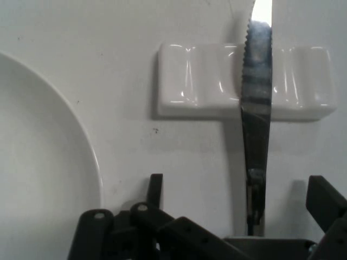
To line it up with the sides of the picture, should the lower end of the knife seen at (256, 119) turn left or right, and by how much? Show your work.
Ends: lower (255, 235); upper (259, 0)
Result: Turn it right by 1°.
